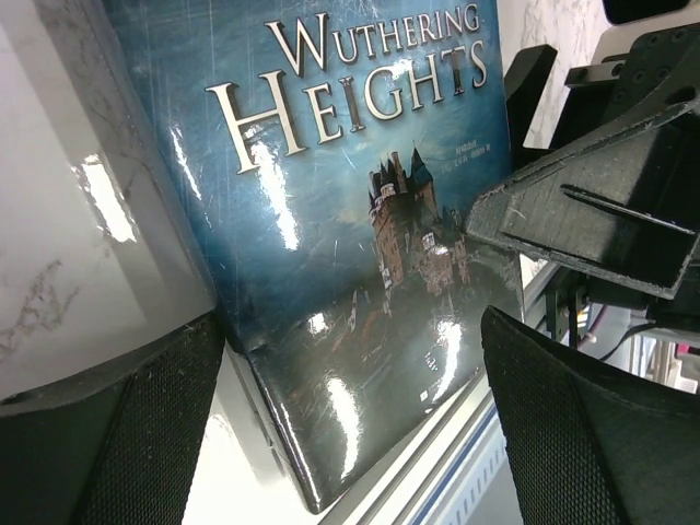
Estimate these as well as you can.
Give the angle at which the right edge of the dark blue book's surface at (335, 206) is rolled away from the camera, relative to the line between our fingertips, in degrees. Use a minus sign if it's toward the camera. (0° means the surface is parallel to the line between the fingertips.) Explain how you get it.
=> Normal (right, down, forward): (0.61, 0.18, -0.77)
Line between the fingertips: (1.00, -0.01, -0.02)
Result: 38
